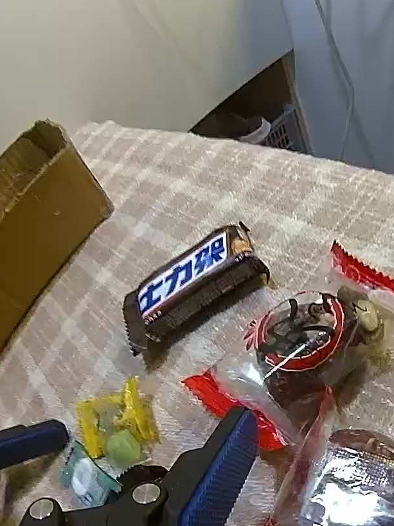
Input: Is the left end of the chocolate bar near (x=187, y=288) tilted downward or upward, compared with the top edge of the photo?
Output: Downward.
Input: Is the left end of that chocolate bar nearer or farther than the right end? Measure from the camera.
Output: Farther.
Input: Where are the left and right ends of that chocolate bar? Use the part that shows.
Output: (x=124, y=340) and (x=253, y=239)
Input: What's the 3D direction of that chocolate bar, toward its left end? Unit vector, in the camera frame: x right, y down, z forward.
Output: x=-0.80, y=0.58, z=0.15
